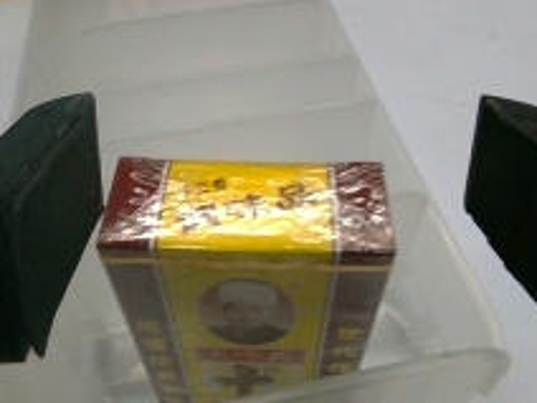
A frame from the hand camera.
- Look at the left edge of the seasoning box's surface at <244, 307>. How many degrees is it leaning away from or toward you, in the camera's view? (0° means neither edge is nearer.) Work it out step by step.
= Normal (right, down, forward): (0.00, 0.76, -0.66)
Result: 4 degrees away from me
